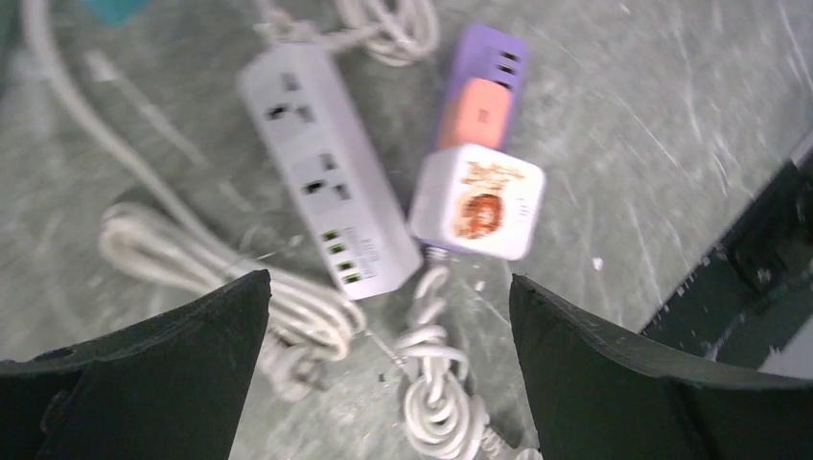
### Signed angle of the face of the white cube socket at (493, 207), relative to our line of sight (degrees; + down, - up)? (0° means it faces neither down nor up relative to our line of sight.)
1

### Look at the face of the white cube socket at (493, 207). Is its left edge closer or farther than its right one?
Closer

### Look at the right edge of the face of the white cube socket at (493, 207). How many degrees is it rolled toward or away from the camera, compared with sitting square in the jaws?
Away by 17°

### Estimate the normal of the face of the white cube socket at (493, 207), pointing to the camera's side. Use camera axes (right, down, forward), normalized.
[0.30, 0.06, -0.95]

